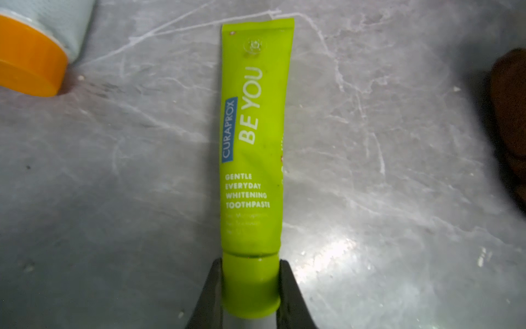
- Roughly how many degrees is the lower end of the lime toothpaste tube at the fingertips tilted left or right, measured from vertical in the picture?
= 1° left
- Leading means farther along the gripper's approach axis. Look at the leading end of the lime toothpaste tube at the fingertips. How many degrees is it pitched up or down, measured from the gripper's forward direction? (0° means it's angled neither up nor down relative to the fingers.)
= 53° up
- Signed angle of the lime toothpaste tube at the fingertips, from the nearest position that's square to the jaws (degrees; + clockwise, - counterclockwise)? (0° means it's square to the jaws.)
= 2
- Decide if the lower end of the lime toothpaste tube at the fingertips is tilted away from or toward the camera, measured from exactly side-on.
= toward
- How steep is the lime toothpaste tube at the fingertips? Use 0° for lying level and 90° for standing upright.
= 2°
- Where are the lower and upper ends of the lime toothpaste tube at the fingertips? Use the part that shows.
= [248, 318] and [255, 16]
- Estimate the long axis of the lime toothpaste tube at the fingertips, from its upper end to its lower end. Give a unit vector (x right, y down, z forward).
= [-0.01, 0.98, -0.18]
